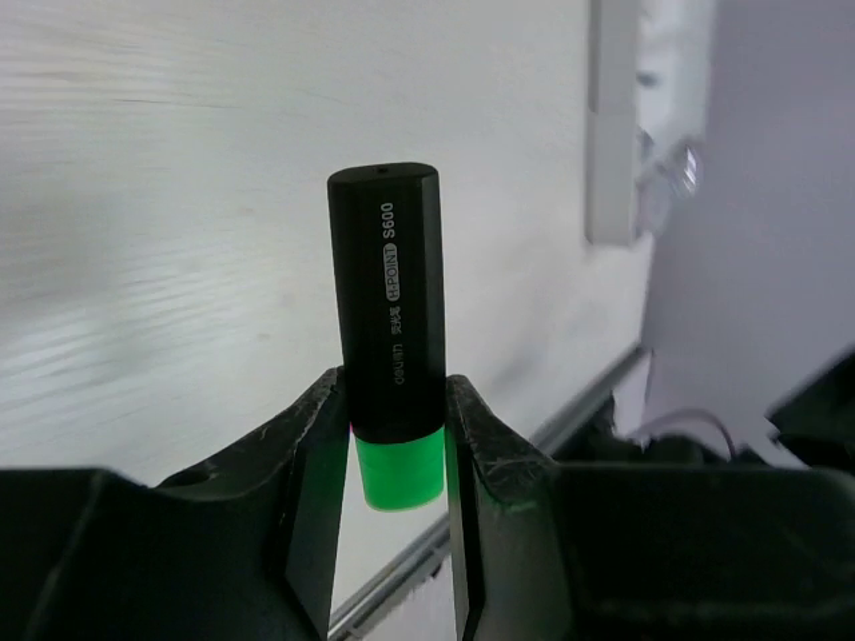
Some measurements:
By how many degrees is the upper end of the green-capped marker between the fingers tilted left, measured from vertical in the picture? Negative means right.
3
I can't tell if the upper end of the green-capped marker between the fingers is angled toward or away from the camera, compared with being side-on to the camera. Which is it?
Toward the camera.
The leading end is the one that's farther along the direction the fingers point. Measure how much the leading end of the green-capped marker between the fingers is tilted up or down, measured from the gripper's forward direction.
61 degrees up.
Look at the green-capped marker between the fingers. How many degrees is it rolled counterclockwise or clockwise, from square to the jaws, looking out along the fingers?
1 degree counterclockwise.
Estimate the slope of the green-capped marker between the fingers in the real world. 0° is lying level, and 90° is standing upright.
1 degree.
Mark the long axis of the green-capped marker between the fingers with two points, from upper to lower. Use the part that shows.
(x=385, y=163) and (x=400, y=509)
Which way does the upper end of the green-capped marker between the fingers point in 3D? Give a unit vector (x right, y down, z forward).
(-0.02, -0.93, -0.37)
